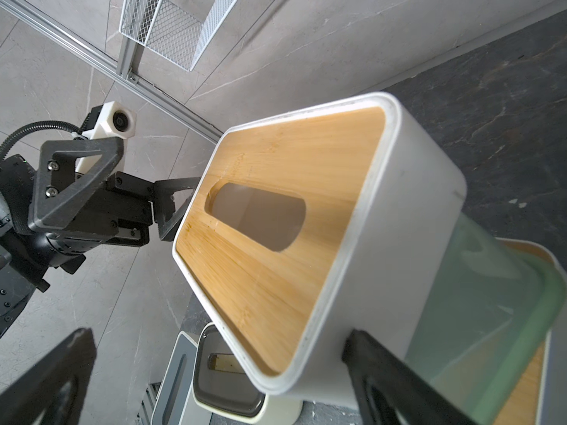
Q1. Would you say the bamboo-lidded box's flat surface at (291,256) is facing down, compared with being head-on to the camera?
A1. No

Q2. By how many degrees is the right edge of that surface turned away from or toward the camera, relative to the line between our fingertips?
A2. 55° toward

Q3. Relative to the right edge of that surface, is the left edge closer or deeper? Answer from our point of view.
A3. Deeper

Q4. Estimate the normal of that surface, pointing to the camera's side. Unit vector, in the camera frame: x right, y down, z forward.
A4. [-0.71, -0.37, -0.60]

